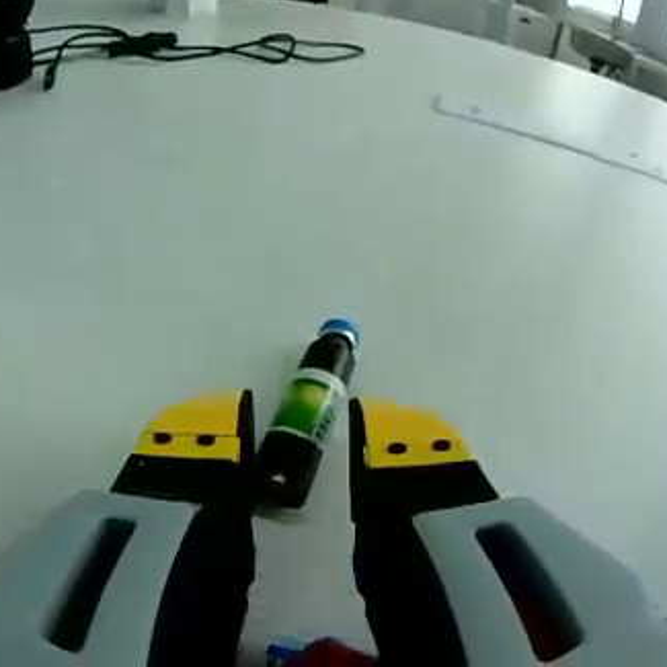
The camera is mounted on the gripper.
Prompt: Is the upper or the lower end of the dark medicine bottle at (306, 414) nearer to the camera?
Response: lower

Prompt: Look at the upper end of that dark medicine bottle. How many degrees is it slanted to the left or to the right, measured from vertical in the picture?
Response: right by 22 deg

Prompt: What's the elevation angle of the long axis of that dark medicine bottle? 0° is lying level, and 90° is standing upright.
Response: 1 deg

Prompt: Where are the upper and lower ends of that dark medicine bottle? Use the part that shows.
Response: (342, 319) and (268, 507)

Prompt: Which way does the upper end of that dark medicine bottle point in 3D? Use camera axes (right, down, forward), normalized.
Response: x=0.27, y=-0.73, z=0.62

